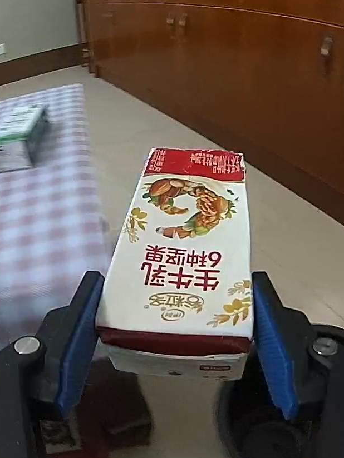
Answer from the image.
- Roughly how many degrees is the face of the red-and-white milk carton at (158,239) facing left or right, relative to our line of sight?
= 5° left
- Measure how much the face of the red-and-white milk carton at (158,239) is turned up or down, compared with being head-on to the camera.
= 44° up
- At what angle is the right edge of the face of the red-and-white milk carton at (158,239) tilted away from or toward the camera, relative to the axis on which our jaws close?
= 2° toward
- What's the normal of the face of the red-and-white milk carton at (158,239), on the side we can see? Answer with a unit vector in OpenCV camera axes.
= [-0.03, -0.72, -0.69]
